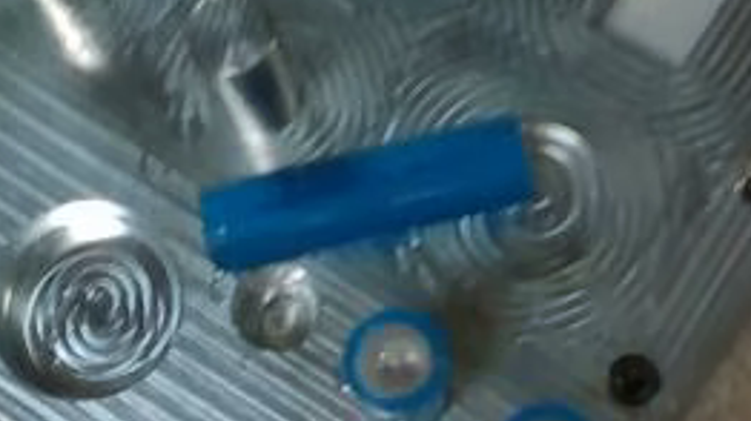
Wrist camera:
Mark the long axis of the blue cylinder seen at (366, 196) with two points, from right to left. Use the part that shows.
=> (529, 158) and (203, 234)
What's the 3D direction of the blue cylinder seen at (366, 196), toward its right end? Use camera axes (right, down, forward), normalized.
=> [0.97, -0.23, -0.01]
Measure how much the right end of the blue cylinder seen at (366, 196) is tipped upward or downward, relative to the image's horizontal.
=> Upward by 13°
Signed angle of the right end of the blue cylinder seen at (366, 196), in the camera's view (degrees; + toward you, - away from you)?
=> 1
